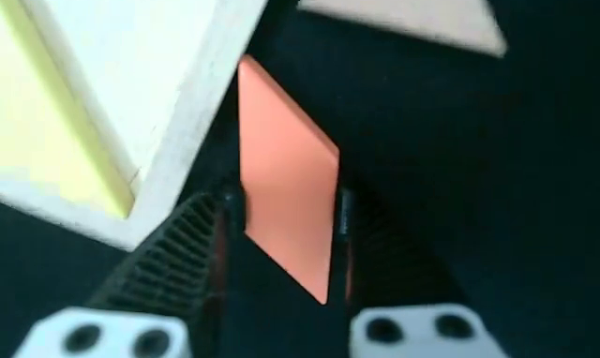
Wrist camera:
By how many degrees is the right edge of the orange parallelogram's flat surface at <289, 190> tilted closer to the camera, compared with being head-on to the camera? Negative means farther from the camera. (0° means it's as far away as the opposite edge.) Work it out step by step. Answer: Normal (right, down, forward): (-0.12, 0.55, -0.83)
Result: 10
